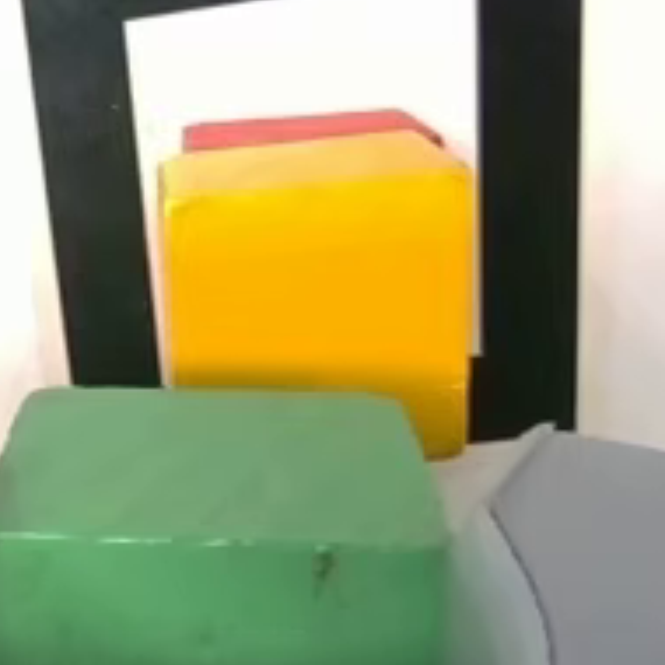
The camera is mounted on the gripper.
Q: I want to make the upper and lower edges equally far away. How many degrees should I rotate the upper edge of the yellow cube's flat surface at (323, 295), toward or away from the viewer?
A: Turn it away from the viewer by 11°
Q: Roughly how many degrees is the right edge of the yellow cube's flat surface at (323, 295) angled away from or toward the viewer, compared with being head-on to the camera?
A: Away from the viewer by 8°
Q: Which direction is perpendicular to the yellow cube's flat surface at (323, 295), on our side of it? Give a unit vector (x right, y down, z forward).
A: (0.14, 0.22, -0.96)
